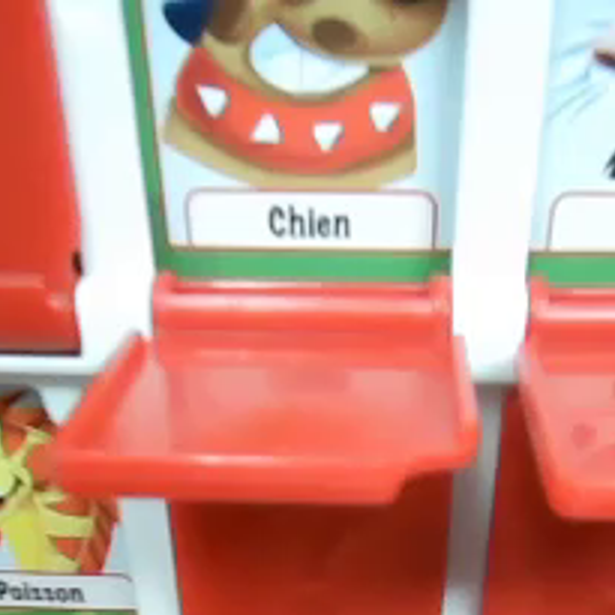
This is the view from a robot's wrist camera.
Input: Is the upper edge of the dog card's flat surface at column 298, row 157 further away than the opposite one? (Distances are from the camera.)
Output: Nope.
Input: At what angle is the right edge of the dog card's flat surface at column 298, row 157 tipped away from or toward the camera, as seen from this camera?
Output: Toward the camera by 6 deg.
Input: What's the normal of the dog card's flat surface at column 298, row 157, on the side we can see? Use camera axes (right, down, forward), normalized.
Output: x=-0.09, y=0.33, z=-0.94
